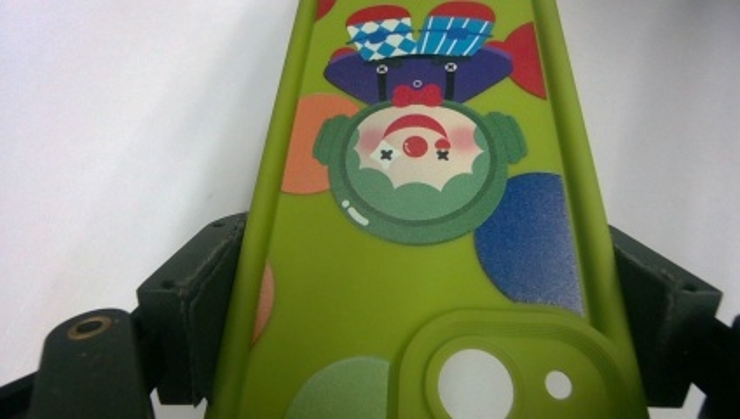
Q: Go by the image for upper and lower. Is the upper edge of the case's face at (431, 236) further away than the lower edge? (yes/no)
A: yes
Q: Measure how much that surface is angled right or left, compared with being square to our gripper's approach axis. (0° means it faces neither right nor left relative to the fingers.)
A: left by 10 deg
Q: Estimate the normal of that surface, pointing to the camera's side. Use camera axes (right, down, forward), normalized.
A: [-0.12, -0.42, -0.90]
